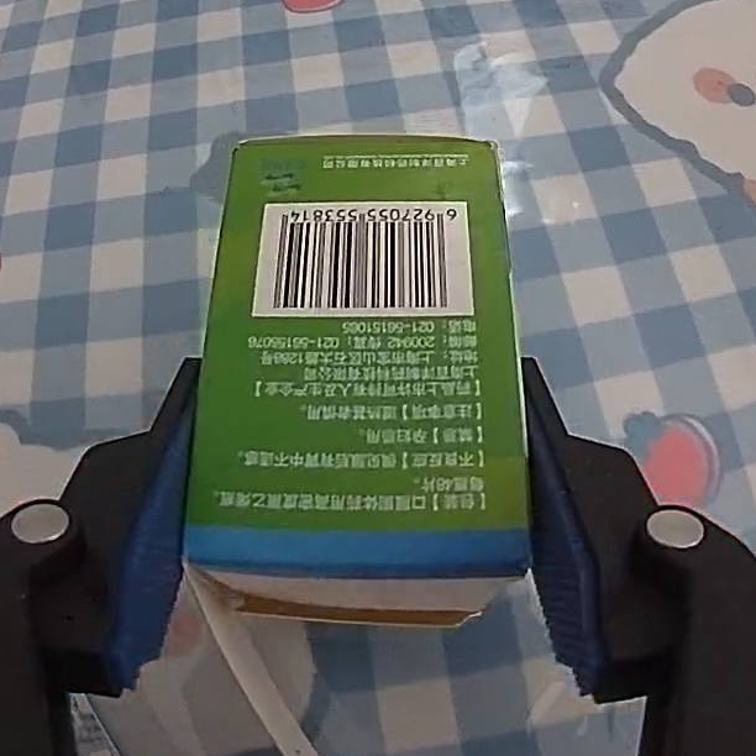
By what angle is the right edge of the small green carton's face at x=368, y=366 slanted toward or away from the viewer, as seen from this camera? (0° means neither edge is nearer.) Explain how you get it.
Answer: Normal (right, down, forward): x=-0.05, y=-0.39, z=-0.92
Result: toward by 4°
